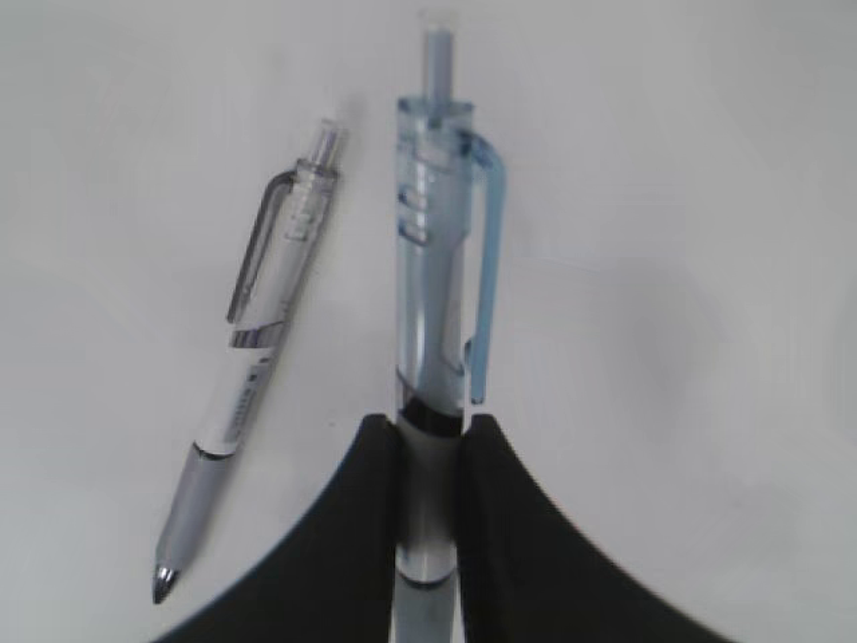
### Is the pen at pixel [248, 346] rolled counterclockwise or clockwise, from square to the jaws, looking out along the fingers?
Clockwise.

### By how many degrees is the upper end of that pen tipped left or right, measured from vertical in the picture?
18° right.

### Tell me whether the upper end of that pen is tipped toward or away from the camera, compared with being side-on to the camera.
Toward.

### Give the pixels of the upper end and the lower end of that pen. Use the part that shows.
[324, 118] and [161, 604]

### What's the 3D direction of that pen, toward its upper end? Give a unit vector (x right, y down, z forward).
[0.36, -0.89, -0.27]

